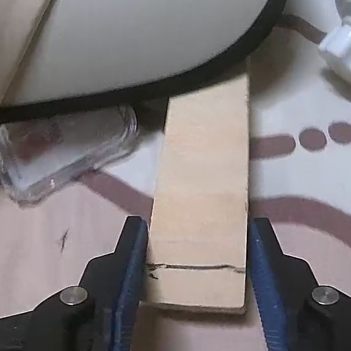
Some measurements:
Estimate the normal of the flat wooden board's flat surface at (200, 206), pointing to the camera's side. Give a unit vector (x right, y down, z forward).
[-0.23, -0.48, -0.85]
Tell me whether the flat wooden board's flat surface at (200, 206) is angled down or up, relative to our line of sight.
Up.
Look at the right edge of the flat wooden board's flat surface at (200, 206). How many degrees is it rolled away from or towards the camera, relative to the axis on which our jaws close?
10 degrees towards the camera.
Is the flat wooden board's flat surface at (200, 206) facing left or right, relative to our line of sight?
Left.
